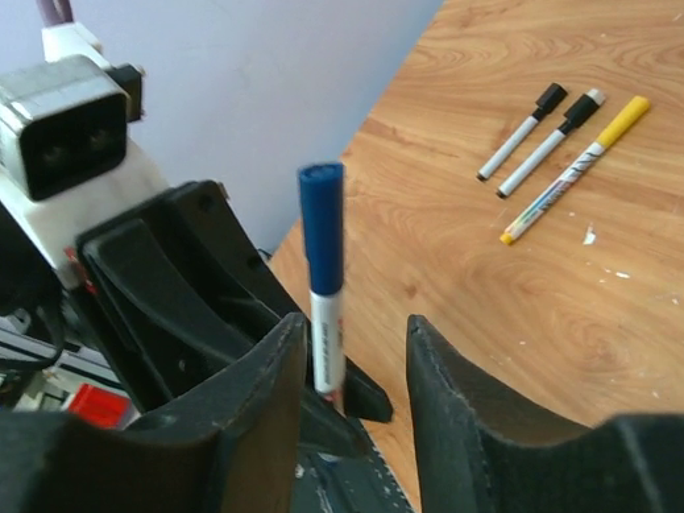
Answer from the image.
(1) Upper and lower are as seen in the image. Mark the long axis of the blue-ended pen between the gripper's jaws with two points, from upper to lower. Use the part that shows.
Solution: (321, 163) and (330, 410)
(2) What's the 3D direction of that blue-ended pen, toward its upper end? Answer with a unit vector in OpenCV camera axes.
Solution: (-0.01, -0.76, -0.64)
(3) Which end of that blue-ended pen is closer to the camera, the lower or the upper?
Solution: upper
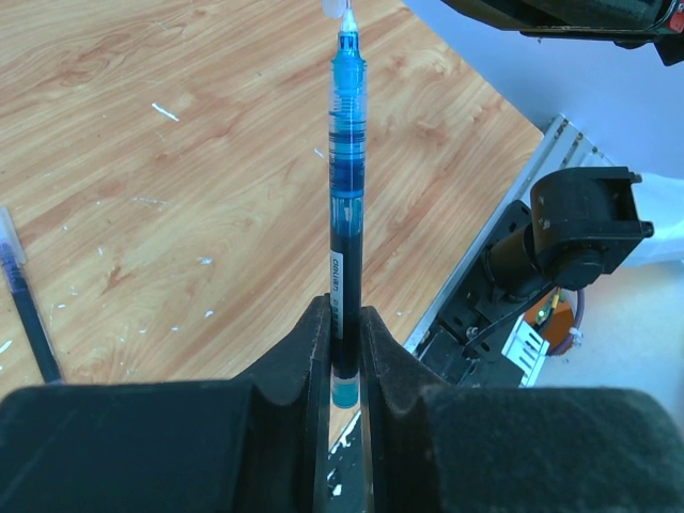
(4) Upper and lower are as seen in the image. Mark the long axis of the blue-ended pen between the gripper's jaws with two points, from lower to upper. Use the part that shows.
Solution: (344, 407) and (347, 9)
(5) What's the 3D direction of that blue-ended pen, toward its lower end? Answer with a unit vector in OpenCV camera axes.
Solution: (0.00, 0.94, 0.35)
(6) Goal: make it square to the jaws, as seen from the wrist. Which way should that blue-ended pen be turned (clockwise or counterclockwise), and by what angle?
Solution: turn it clockwise by 1°
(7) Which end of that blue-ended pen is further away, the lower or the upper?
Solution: lower
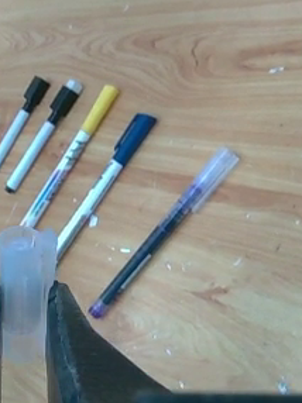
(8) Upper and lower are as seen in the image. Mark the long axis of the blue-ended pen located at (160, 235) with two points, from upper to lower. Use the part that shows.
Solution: (232, 151) and (92, 315)
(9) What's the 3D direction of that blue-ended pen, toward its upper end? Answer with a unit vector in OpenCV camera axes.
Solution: (0.63, -0.77, -0.06)
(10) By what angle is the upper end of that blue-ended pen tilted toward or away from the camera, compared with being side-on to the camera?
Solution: toward by 6°
